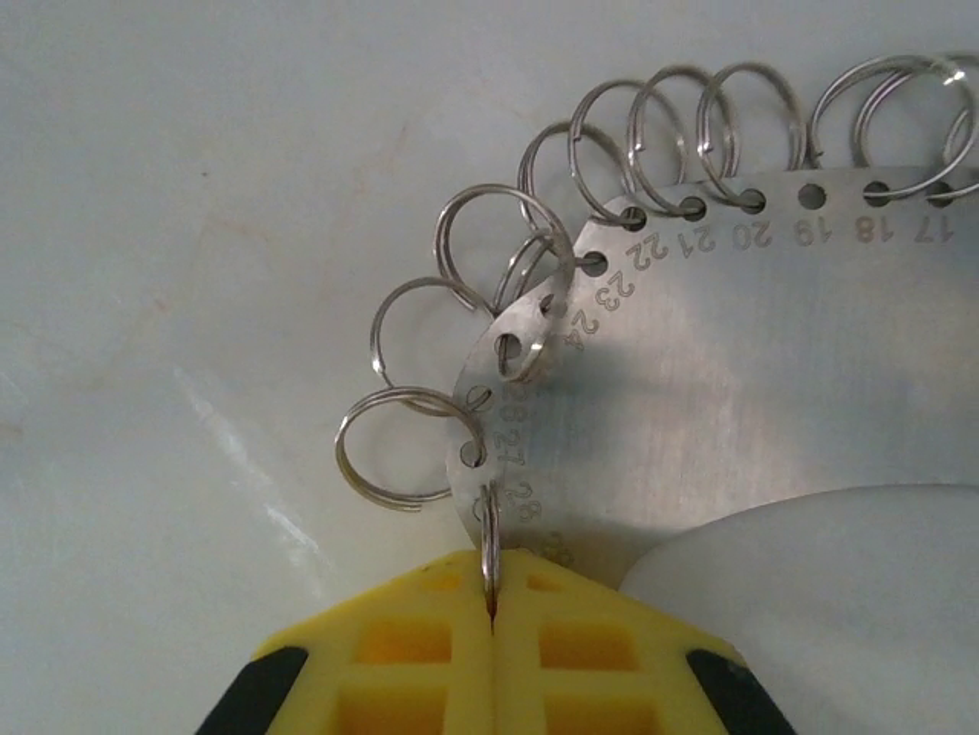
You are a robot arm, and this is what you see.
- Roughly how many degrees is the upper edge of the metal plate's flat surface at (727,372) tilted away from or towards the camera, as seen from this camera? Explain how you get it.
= Normal (right, down, forward): [-0.09, -0.08, -0.99]
Result: 5 deg away
